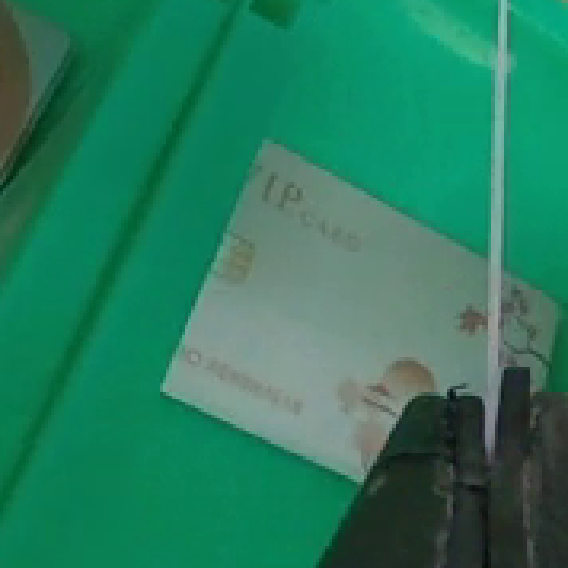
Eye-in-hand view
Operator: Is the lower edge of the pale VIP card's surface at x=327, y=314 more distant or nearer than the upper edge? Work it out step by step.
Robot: Normal (right, down, forward): (0.41, -0.28, -0.87)
Result: nearer
